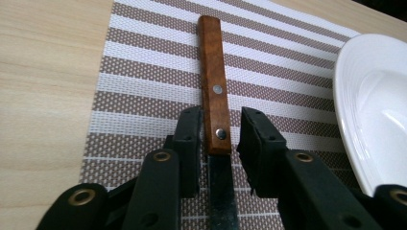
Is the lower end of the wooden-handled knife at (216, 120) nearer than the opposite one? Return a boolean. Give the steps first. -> Ends: lower (224, 229); upper (208, 15)
Axis, upper to lower (right, down, forward): [0.05, 0.92, -0.38]
Result: true
